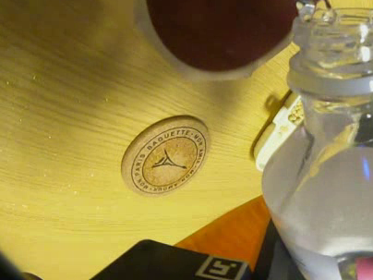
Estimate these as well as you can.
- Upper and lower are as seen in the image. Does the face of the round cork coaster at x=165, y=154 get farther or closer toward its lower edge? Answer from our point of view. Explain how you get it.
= Normal (right, down, forward): x=0.61, y=0.48, z=-0.63
Result: Farther
